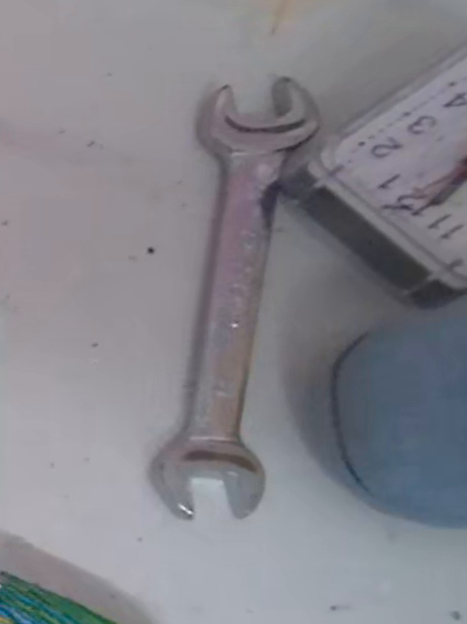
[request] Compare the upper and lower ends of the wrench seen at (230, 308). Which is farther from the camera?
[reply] The upper end
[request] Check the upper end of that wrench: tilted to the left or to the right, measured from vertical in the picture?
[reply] To the right
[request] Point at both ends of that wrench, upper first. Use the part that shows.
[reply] (264, 80) and (200, 520)
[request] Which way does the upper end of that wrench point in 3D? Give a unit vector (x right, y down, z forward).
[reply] (0.06, -0.90, 0.44)
